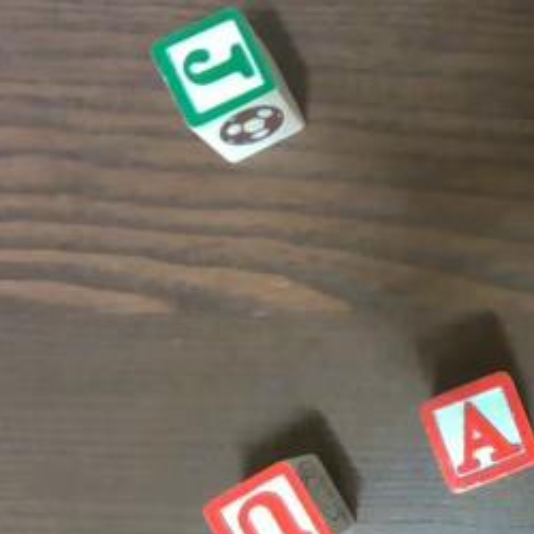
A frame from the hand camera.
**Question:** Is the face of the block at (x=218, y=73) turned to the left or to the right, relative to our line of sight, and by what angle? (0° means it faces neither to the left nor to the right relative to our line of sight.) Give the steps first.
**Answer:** Normal (right, down, forward): (-0.33, -0.18, -0.93)
Result: 23 degrees left

